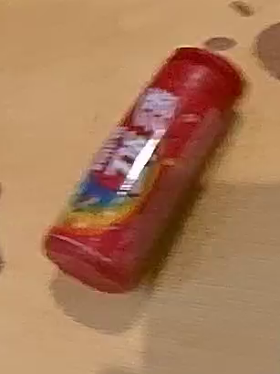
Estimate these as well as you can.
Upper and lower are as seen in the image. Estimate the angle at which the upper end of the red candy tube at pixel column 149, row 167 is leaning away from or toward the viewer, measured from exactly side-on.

25 degrees away

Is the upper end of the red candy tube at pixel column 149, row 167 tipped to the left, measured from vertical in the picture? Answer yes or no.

no

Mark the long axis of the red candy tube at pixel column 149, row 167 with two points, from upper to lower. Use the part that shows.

column 219, row 54 and column 86, row 285

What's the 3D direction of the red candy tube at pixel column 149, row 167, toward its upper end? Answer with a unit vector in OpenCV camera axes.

[0.46, -0.81, 0.37]

